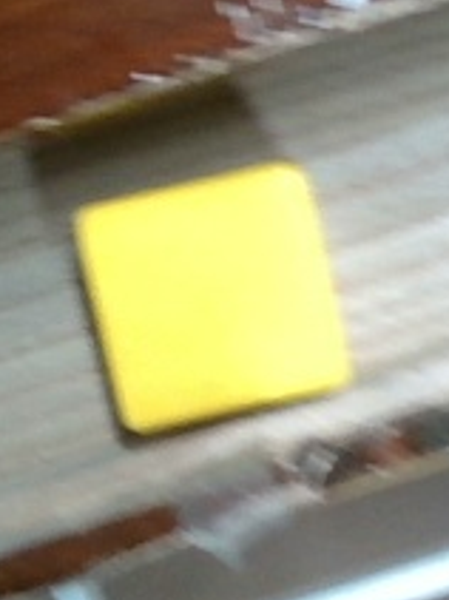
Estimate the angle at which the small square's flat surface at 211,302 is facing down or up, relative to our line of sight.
Down by 1°.

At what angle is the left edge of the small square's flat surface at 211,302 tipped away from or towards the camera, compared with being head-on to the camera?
Away from the camera by 6°.

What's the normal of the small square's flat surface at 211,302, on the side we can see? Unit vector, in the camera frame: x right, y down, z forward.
x=-0.09, y=0.01, z=-1.00

